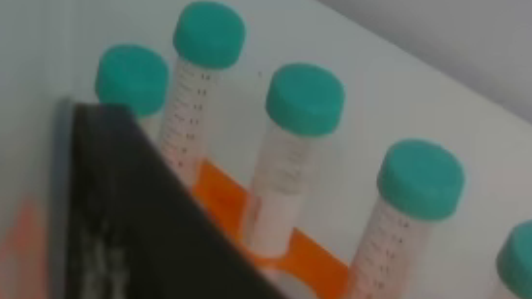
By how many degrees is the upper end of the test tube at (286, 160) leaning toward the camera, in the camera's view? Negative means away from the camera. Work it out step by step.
Ends: upper (313, 65); lower (259, 258)
Axis, lower to upper (right, down, forward): (0.15, -0.54, -0.83)
Result: 57

